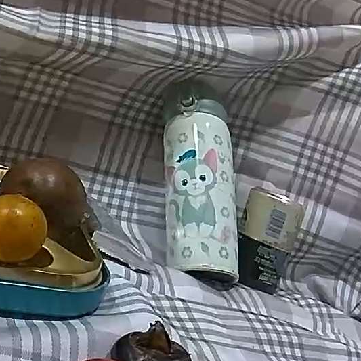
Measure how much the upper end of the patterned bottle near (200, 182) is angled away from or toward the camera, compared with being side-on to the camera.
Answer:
27° away from the camera
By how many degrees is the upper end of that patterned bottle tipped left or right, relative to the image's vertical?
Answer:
3° left
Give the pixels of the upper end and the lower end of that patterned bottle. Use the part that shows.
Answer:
(191, 81) and (203, 284)
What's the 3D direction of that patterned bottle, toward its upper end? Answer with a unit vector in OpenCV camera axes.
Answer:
(-0.01, -0.90, 0.45)
